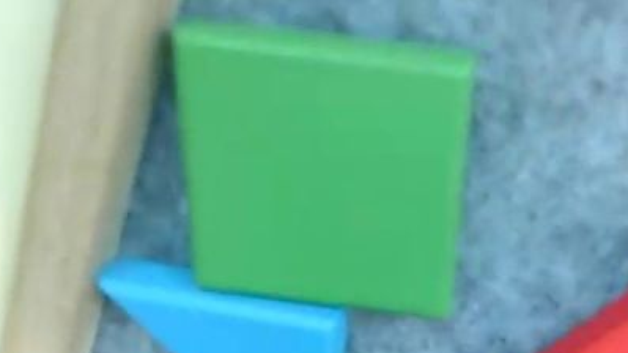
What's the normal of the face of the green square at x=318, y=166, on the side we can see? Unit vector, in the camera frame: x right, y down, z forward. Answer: (-0.25, 0.34, -0.91)
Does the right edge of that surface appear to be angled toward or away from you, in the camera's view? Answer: Toward.
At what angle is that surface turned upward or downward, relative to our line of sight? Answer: Down by 20 deg.
